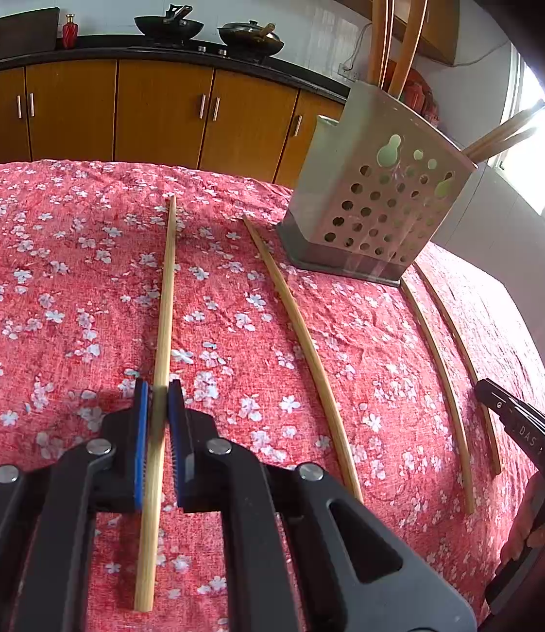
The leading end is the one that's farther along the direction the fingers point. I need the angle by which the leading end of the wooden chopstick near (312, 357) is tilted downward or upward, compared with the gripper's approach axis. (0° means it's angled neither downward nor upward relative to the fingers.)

37 deg up

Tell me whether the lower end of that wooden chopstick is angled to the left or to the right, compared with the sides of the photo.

right

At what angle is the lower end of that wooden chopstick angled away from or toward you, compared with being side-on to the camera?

29 deg toward

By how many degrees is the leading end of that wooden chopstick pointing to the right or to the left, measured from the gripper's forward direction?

7 deg left

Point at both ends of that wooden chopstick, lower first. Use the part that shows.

(356, 504) and (244, 216)

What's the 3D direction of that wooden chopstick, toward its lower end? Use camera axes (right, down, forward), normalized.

[0.32, 0.78, -0.53]

